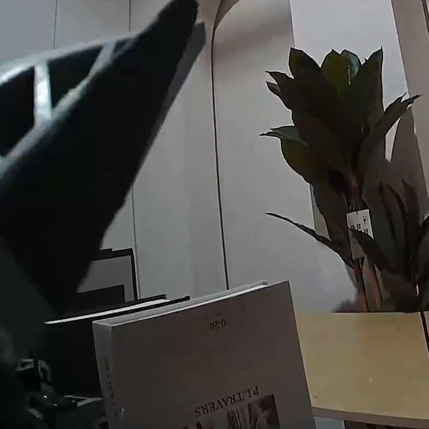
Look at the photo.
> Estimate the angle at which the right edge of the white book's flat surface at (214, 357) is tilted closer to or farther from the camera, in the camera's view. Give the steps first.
Normal (right, down, forward): x=0.57, y=-0.04, z=-0.82
Result: 35 degrees farther
